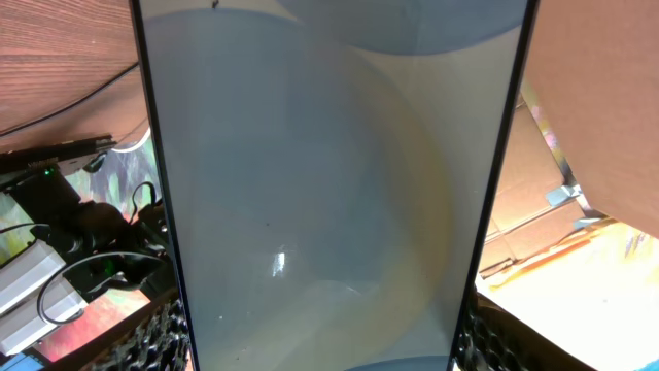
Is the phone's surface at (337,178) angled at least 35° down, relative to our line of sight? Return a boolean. false
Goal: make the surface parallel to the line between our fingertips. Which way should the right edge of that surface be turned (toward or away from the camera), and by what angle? turn it 3° toward the camera
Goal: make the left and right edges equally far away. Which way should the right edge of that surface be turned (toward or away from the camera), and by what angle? turn it 5° toward the camera
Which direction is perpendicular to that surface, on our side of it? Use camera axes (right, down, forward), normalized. x=0.05, y=0.34, z=-0.94
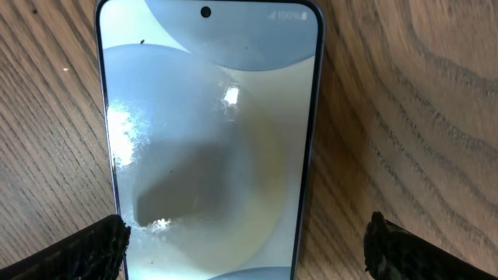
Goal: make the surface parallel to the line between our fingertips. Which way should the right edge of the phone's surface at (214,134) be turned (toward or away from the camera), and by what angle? turn it 3° away from the camera
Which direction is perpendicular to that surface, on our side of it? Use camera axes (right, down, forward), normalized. x=-0.05, y=0.28, z=-0.96
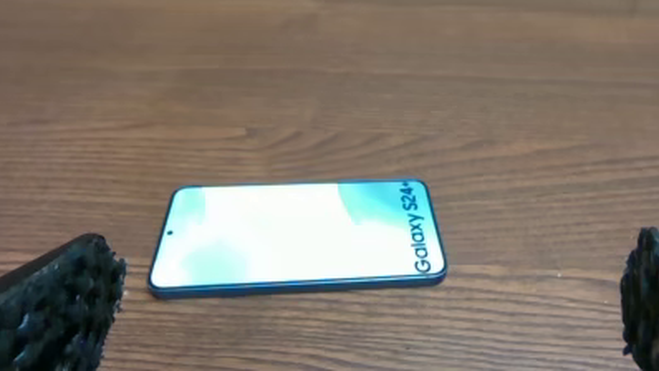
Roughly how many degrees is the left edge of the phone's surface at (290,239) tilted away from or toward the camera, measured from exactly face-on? 4° away
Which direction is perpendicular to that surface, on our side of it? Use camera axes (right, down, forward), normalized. x=-0.01, y=-0.73, z=-0.68
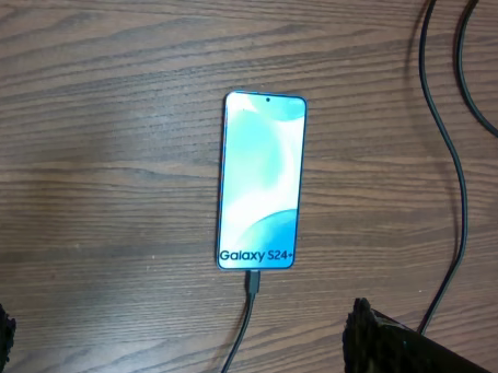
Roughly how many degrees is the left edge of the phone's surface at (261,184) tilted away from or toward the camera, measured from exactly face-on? 22° toward
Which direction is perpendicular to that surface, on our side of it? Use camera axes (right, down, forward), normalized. x=0.34, y=0.09, z=-0.94
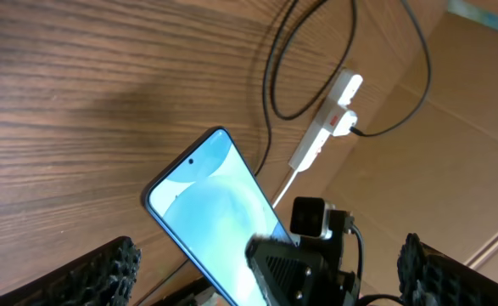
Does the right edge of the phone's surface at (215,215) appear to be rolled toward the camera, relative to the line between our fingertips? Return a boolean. false
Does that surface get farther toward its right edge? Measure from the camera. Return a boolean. true
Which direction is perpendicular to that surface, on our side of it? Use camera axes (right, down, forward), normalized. x=0.68, y=0.02, z=-0.73
